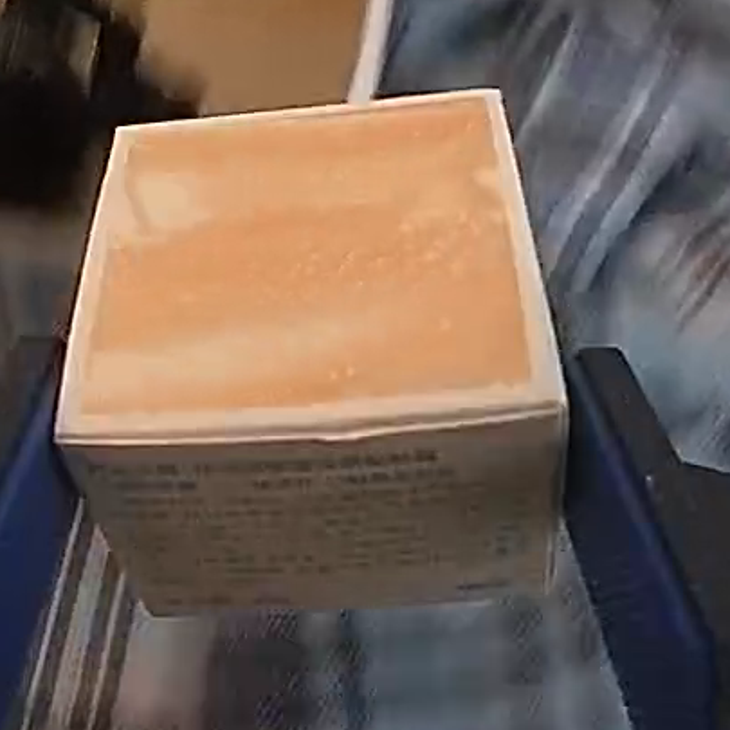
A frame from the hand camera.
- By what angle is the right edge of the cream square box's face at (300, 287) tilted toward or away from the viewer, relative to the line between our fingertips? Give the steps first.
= Normal (right, down, forward): (-0.06, -0.59, -0.80)
Line between the fingertips: (1.00, 0.00, 0.05)
Result: 6° toward the viewer
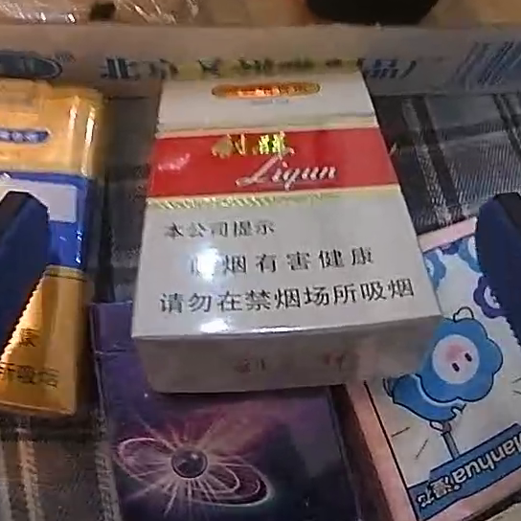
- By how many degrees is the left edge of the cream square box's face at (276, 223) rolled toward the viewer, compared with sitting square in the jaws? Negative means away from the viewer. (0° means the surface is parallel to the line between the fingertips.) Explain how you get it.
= Normal (right, down, forward): (-0.01, -0.61, -0.79)
Line between the fingertips: (1.00, 0.00, 0.01)
Result: -1
